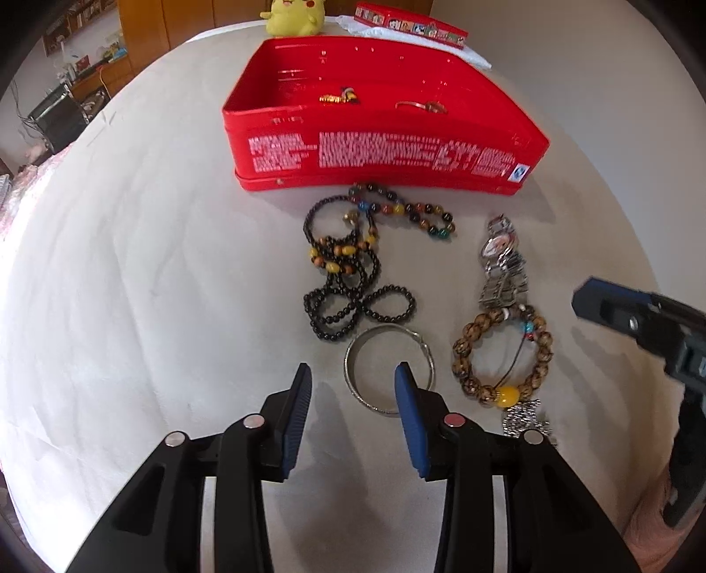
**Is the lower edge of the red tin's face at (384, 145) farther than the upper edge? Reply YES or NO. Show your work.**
Normal (right, down, forward): x=0.13, y=0.90, z=-0.43
Result: YES

